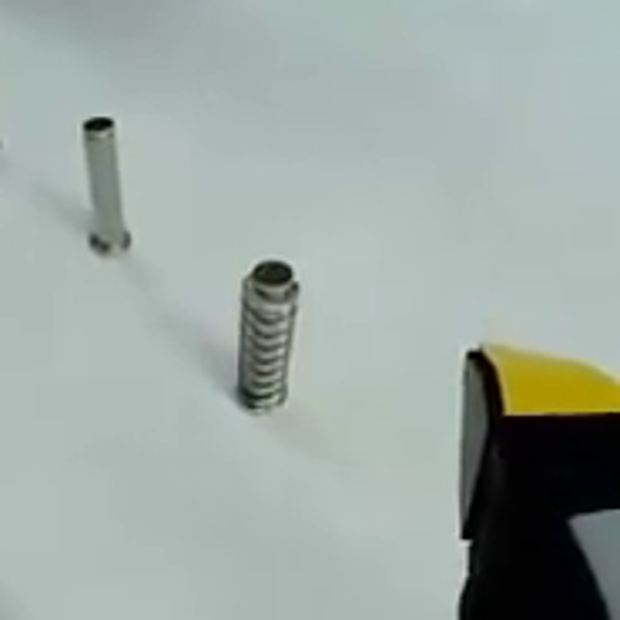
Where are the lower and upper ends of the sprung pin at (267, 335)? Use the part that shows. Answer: (259, 411) and (273, 259)
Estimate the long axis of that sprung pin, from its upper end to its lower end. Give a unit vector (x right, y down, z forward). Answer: (-0.08, 0.69, 0.72)
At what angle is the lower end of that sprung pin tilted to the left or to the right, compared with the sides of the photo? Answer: 5° left
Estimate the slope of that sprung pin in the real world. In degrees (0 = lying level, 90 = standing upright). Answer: 88°
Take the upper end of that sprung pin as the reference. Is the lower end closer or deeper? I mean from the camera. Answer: deeper
